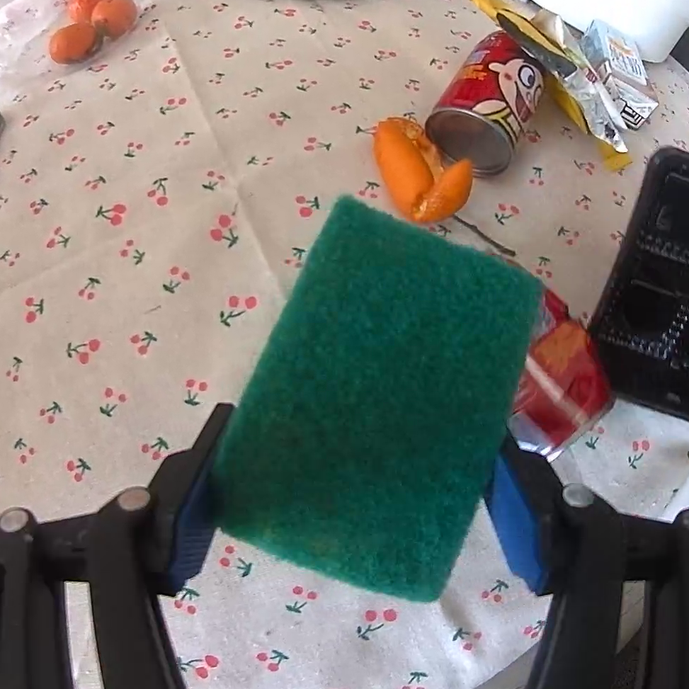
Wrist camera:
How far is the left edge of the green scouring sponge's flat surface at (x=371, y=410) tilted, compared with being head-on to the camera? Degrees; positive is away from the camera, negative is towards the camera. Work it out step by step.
Normal (right, down, forward): (0.05, -0.19, -0.98)
Result: -7
